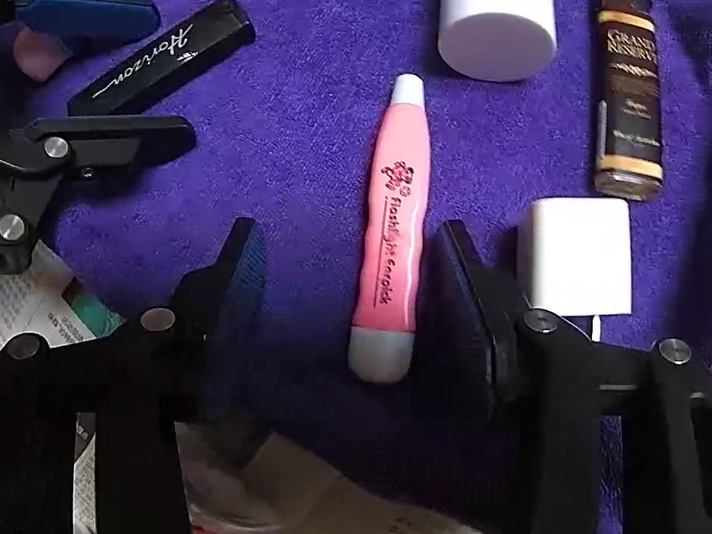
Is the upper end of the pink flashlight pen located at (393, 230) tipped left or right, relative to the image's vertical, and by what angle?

5° right

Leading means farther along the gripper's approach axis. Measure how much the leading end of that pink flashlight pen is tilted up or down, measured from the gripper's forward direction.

49° up

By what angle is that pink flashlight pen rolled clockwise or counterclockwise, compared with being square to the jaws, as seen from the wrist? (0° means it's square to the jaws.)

8° clockwise

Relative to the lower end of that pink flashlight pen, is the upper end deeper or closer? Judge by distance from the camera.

Deeper

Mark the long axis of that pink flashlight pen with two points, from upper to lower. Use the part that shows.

(404, 74) and (377, 383)

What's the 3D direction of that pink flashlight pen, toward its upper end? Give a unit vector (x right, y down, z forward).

x=0.11, y=-0.99, z=0.13

